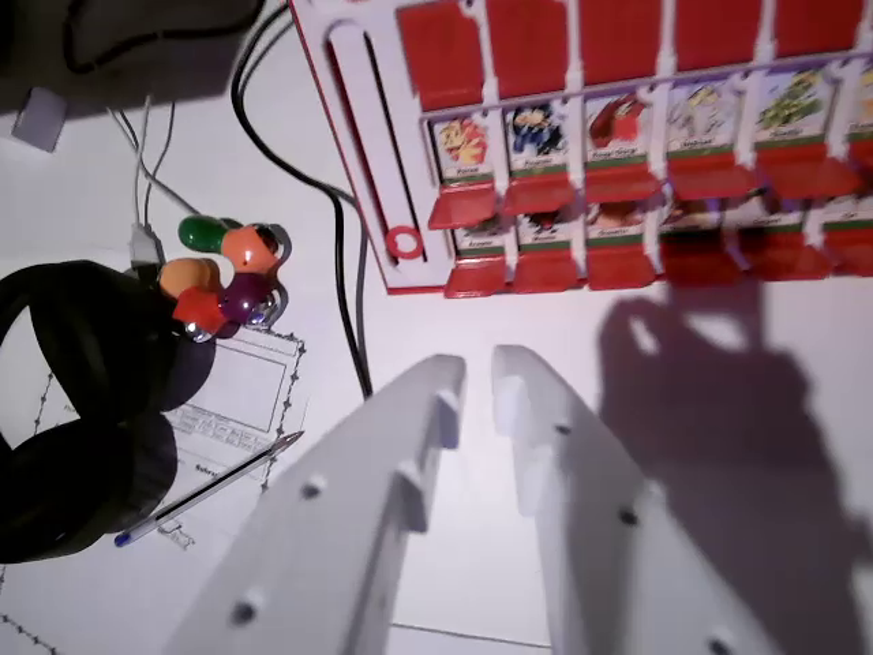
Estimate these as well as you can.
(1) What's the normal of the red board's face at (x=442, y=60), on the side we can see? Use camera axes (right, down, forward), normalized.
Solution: x=-0.16, y=0.66, z=-0.73
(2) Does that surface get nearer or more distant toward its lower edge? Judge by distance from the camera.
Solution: more distant
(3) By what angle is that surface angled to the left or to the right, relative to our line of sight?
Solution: 9° to the left
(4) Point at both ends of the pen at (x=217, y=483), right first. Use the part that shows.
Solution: (x=303, y=431) and (x=115, y=544)
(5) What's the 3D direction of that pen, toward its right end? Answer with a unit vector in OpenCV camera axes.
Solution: x=0.83, y=-0.51, z=-0.20
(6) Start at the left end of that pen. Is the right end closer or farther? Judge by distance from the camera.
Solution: closer
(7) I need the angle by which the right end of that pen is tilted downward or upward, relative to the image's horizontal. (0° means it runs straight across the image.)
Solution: 31° upward
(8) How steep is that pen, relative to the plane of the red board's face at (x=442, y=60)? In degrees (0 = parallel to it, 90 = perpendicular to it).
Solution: 19°
